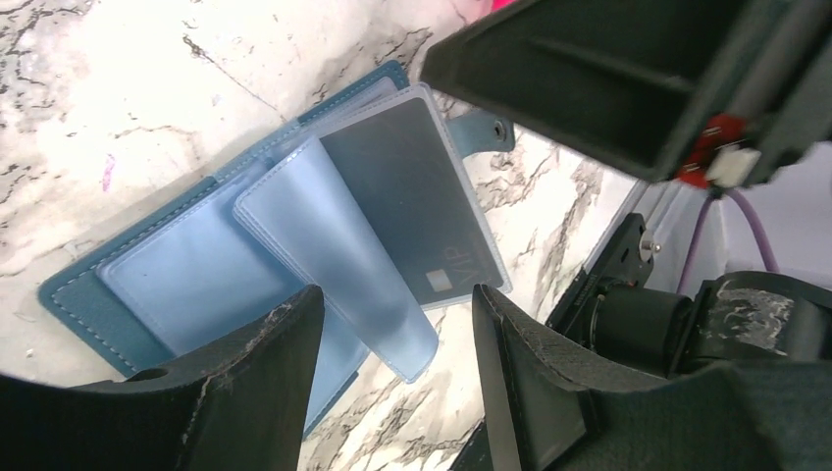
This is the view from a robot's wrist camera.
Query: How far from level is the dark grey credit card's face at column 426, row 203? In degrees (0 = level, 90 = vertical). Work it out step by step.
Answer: Normal (right, down, forward): (-0.26, 0.55, -0.80)
Up: (0.64, 0.11, -0.76)
Result: 60 degrees.
